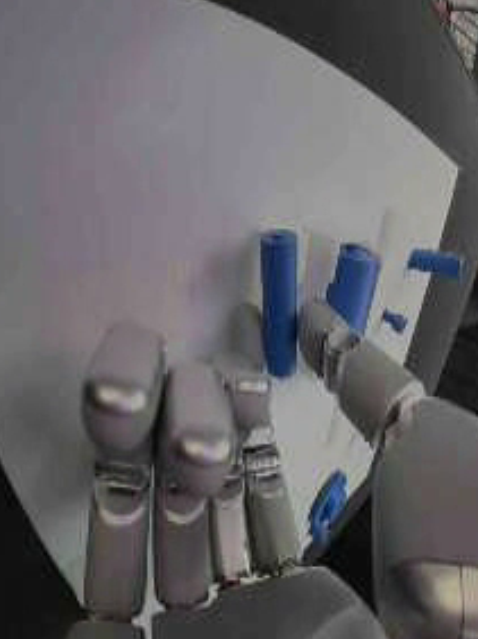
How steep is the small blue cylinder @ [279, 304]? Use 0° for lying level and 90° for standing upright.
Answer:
1°
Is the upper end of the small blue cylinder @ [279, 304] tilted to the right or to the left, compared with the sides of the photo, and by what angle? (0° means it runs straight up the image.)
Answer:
to the left by 1°
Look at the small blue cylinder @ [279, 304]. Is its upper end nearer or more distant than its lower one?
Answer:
nearer
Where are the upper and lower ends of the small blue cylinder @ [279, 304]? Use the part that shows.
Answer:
[278, 230] and [280, 377]
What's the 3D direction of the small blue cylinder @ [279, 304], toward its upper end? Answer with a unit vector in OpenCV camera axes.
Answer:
x=-0.10, y=-0.84, z=-0.53
